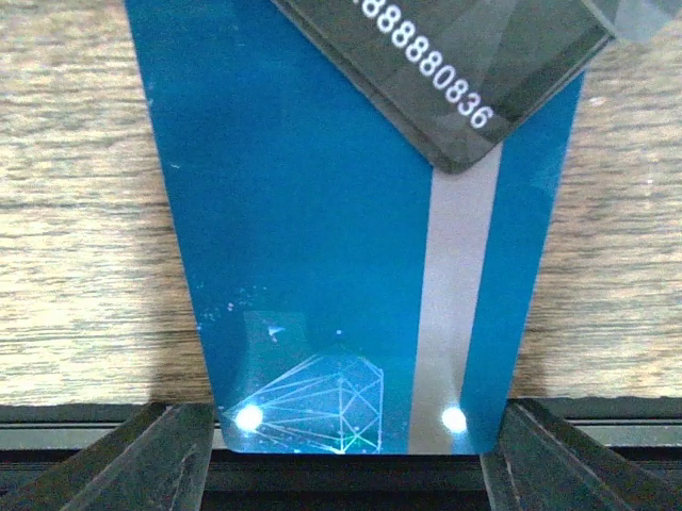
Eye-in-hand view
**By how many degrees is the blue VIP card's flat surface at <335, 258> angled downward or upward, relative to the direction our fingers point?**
Down by 4 deg

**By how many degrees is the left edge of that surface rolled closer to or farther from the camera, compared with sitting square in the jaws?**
Closer by 1 deg

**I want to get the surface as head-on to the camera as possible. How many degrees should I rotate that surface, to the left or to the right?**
Turn it right by 1 deg

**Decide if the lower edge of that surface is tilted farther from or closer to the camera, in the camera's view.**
Farther

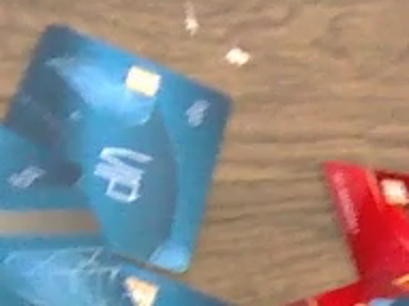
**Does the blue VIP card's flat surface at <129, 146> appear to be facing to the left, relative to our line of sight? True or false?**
False

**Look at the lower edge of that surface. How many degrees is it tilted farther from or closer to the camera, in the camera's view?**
Closer by 44 deg

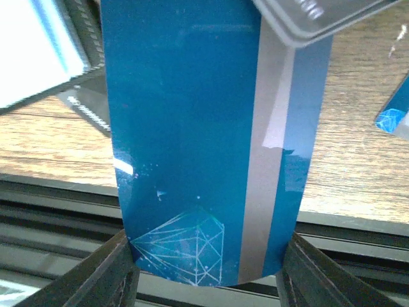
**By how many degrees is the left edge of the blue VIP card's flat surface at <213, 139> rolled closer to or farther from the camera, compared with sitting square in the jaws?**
Closer by 1 deg

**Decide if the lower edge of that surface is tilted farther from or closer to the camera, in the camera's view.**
Farther

